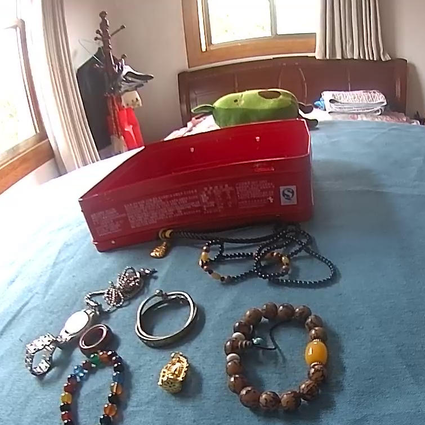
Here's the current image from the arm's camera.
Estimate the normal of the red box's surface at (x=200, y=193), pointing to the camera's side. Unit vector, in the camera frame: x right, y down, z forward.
[-0.19, 0.39, -0.90]
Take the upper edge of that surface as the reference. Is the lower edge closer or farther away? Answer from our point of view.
Farther away.
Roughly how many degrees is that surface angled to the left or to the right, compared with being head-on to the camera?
14 deg left.
